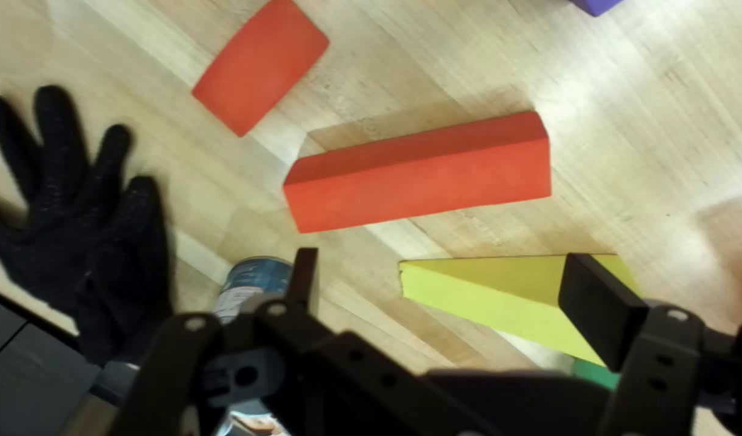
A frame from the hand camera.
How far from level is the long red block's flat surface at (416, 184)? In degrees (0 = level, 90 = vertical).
0 degrees.
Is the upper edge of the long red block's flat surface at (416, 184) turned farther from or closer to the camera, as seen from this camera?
Closer to the camera.
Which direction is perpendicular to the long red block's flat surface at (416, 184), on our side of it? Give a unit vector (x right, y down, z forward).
(-0.11, 0.57, -0.82)
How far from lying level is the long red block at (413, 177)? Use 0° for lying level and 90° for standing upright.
1 degree.
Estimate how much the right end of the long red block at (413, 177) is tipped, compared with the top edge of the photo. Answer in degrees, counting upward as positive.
11
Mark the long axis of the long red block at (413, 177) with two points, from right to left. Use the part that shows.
(550, 149) and (286, 202)
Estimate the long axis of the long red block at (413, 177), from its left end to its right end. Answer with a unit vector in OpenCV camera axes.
(0.96, -0.17, -0.22)
